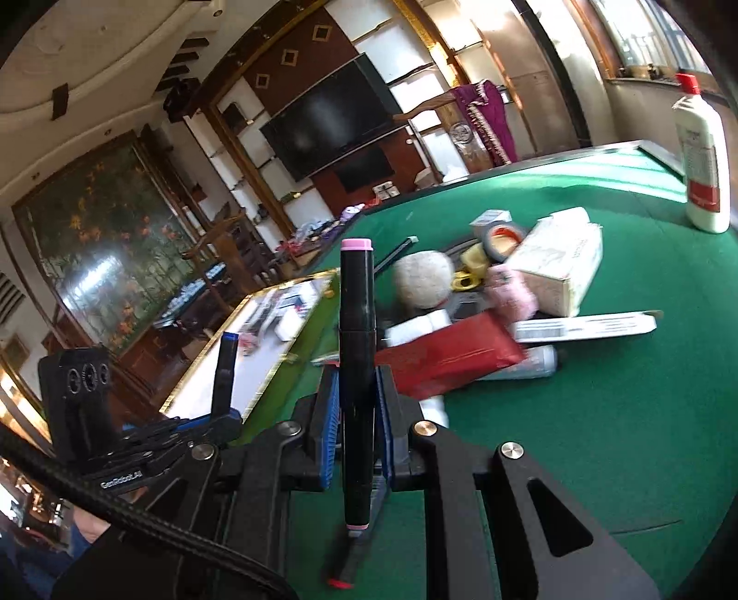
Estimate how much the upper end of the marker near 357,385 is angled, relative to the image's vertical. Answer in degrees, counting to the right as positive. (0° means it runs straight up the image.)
0
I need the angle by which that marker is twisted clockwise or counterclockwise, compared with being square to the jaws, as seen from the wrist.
1 deg CCW
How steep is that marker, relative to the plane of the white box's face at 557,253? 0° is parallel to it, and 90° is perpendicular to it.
49 deg
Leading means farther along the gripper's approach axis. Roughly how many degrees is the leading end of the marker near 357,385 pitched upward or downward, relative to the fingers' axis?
75 deg up
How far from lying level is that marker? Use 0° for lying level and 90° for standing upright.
49 deg
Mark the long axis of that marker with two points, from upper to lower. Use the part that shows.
356,238 and 358,530
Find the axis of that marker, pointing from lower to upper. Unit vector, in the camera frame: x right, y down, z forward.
(-0.01, -1.00, 0.02)
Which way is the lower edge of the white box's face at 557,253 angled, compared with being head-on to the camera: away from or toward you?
Toward
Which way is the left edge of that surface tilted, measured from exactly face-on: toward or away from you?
Away
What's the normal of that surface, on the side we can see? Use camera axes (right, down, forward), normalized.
(-0.45, -0.76, -0.47)
